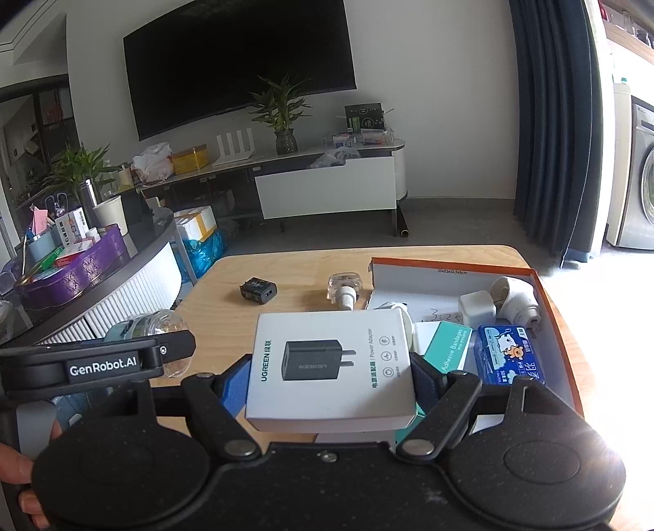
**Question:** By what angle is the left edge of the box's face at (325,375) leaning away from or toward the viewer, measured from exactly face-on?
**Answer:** 4 degrees away from the viewer

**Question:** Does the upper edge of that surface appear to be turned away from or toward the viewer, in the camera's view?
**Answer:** away from the viewer

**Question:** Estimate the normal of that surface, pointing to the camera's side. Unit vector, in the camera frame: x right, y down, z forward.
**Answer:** [-0.06, -0.72, -0.69]

